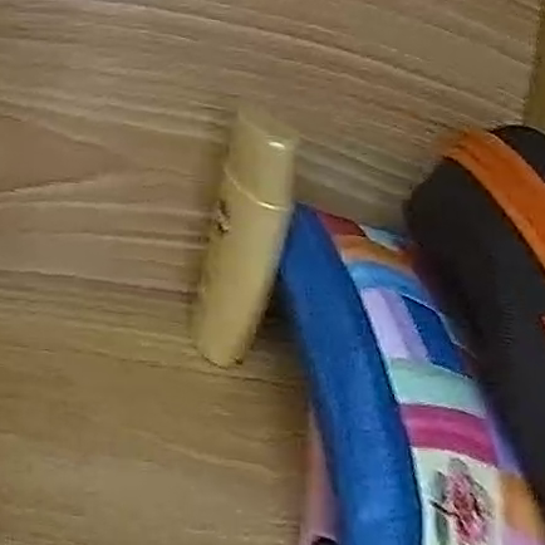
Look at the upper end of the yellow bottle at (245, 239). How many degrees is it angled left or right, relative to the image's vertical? right by 12°
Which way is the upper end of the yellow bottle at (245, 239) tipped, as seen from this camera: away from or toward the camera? toward
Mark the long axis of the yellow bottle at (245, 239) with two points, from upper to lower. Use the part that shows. (266, 112) and (214, 363)
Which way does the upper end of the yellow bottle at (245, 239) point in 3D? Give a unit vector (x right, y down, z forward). x=0.26, y=-0.85, z=-0.46
